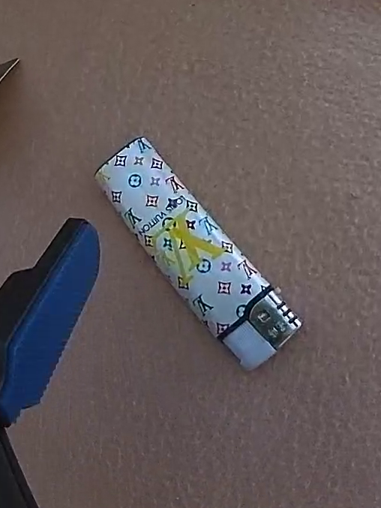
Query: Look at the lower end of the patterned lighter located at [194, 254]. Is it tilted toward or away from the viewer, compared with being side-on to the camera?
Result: Toward
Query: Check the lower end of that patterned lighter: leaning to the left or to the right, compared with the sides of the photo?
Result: Right
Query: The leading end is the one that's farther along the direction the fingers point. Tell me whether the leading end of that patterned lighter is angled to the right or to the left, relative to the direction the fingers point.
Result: Left
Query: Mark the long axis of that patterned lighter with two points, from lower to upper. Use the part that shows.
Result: [276, 352] and [117, 151]
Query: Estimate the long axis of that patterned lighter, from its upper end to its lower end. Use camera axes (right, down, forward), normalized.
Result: (0.60, 0.78, -0.19)
